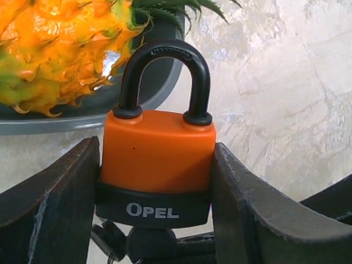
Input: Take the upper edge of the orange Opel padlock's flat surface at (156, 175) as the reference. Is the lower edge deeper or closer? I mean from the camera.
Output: Deeper
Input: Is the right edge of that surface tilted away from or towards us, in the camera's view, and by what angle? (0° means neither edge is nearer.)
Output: Towards by 4°
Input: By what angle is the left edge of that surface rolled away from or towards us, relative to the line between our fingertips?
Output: Away by 2°
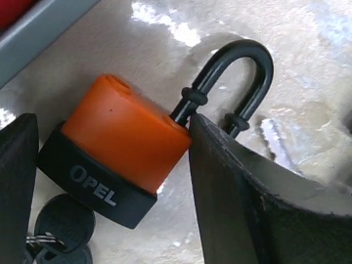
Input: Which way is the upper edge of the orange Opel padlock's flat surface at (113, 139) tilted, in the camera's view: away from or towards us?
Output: Towards
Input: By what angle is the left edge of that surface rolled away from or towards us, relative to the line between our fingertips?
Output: Towards by 3°
